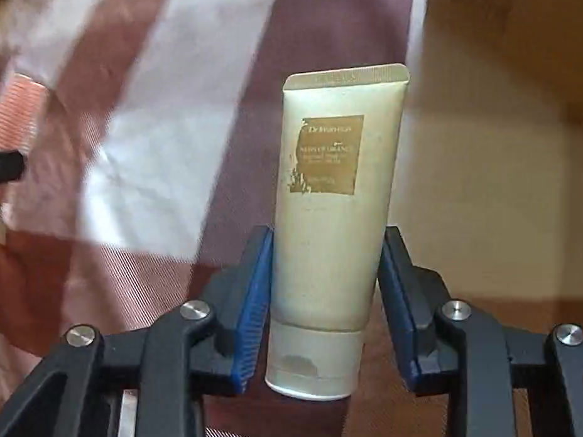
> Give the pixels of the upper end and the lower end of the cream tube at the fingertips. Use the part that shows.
[352, 56] and [306, 400]
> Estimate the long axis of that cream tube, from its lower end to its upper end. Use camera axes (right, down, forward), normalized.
x=0.12, y=-0.98, z=-0.15
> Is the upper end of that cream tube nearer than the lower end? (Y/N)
Y
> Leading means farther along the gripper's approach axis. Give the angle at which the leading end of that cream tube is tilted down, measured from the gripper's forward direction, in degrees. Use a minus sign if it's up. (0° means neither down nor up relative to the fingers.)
-71
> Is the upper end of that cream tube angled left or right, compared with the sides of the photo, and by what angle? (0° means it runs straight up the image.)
8° right
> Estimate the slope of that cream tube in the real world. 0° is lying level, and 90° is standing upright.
17°
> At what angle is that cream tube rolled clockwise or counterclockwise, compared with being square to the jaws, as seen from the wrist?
7° clockwise
